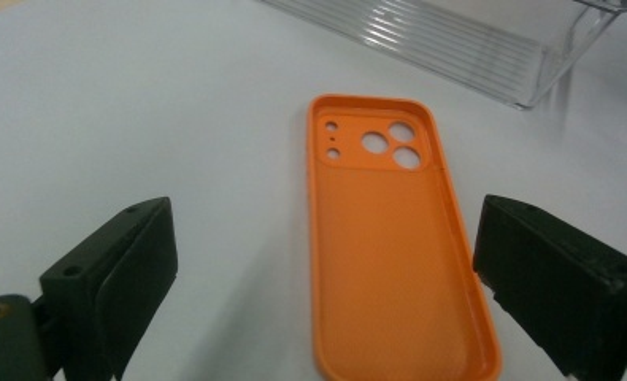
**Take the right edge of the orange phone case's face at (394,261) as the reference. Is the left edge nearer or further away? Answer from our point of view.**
nearer

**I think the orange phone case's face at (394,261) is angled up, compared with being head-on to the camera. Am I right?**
yep

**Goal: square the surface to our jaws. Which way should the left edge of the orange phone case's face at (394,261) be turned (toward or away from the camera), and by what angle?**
turn it away from the camera by 6°

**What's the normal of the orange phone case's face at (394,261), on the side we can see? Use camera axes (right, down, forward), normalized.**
x=0.15, y=-0.54, z=-0.83

